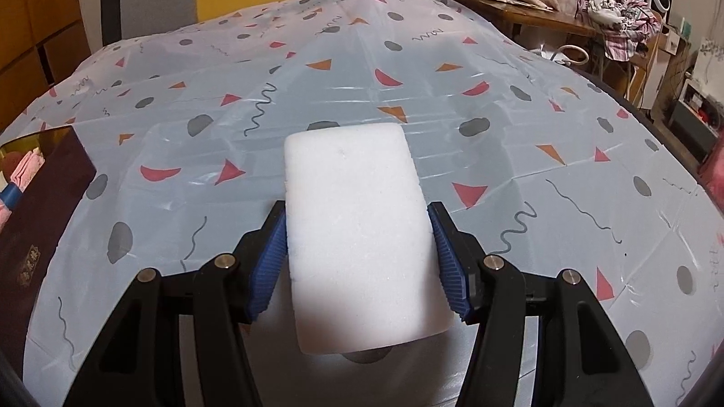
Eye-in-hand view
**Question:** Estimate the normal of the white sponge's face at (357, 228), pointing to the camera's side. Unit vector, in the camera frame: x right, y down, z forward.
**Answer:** x=0.03, y=-0.39, z=-0.92

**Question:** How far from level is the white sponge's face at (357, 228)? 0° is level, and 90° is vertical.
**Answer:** 16 degrees

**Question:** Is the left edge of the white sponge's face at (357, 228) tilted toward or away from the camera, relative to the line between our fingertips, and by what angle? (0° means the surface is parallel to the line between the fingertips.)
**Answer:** 1 degree toward the camera

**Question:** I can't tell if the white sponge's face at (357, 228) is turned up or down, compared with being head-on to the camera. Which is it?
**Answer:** up

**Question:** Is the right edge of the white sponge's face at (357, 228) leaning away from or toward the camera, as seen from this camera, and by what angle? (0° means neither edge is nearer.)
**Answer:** 1 degree away from the camera

